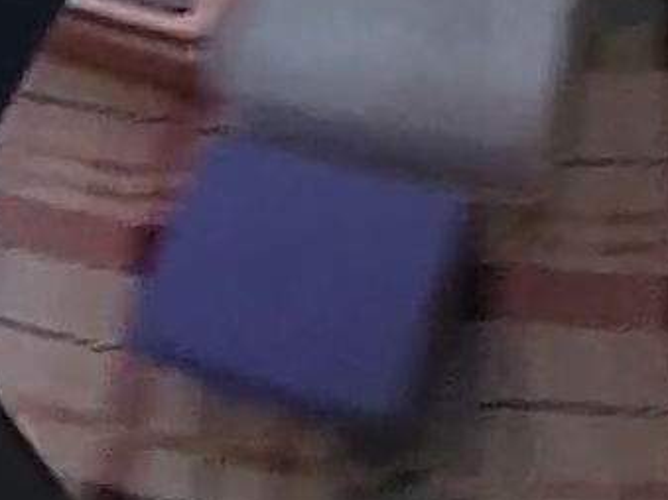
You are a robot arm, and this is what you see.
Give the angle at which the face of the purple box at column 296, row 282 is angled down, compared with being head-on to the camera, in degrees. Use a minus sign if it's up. -19
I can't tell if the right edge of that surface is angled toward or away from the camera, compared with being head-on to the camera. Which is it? Toward.
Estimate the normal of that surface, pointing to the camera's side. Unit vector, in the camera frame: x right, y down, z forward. x=-0.18, y=-0.34, z=-0.92
